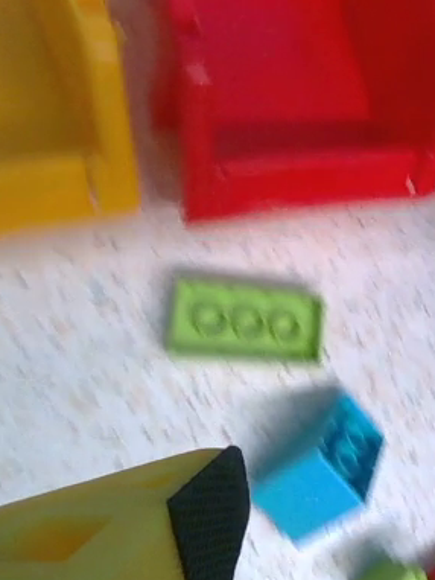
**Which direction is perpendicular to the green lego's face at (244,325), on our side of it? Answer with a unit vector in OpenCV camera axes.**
x=0.20, y=-0.14, z=-0.97

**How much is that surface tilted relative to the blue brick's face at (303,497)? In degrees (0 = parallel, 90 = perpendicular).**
47°

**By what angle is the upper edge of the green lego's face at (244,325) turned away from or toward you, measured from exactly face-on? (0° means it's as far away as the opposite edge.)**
5° away from me

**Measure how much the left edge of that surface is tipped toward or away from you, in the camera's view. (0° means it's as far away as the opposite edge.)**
14° toward me

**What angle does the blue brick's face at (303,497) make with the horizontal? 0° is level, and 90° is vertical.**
47°

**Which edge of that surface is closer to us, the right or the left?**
the right edge

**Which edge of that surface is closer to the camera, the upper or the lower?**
the upper edge

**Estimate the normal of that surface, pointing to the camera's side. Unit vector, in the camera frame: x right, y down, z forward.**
x=-0.42, y=0.34, z=-0.84

